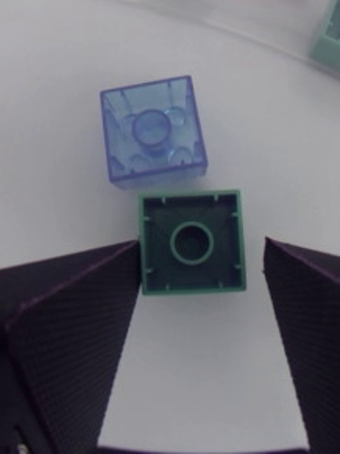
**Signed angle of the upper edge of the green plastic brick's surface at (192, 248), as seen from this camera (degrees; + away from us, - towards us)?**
-3

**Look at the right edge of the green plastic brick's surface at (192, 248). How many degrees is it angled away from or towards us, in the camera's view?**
1° towards us

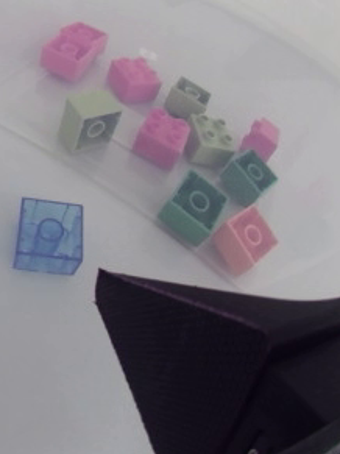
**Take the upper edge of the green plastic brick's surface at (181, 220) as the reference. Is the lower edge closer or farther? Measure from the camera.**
farther

